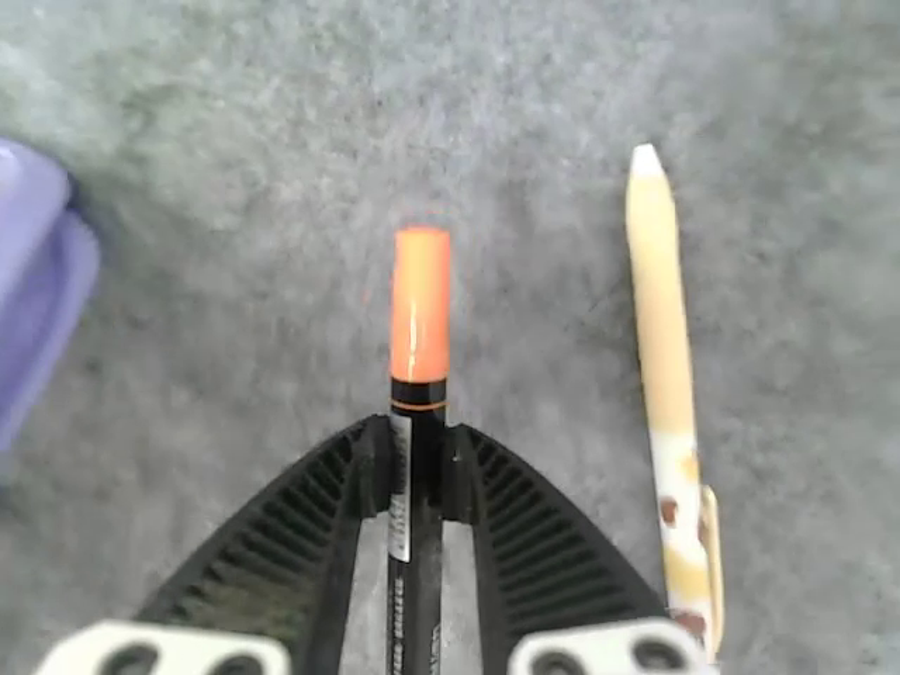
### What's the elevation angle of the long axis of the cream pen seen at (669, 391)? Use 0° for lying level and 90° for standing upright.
1 degree

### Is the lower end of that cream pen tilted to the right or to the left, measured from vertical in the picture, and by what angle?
Right by 7 degrees

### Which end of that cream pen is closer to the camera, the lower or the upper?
Upper

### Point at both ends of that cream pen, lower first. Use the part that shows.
(701, 662) and (641, 144)

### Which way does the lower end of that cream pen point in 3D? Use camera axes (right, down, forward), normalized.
x=0.18, y=0.97, z=0.19

